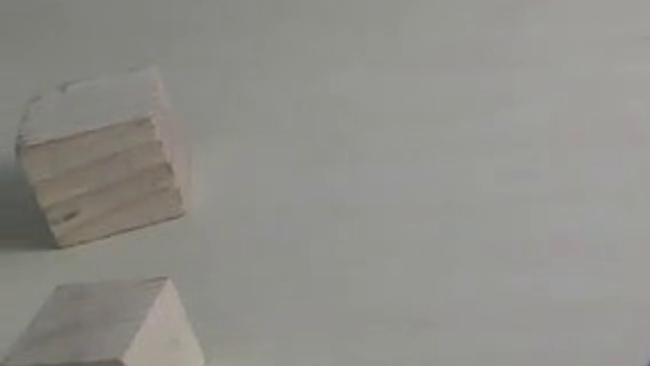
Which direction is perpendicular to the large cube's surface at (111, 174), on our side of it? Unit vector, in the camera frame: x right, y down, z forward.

[0.08, 0.52, -0.85]

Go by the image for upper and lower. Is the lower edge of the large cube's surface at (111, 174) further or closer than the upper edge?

further

